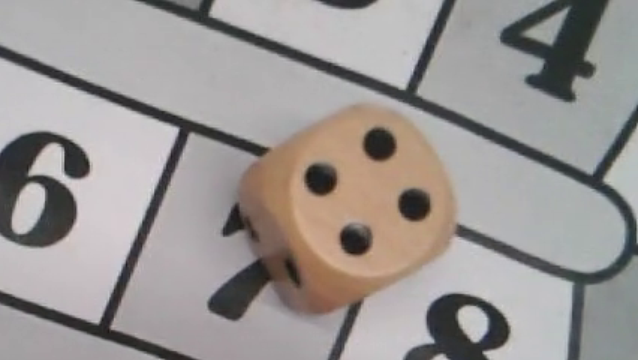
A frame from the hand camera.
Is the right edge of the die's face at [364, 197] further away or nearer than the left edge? Further away
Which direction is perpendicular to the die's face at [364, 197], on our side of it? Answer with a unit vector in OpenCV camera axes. (0.23, -0.22, -0.95)
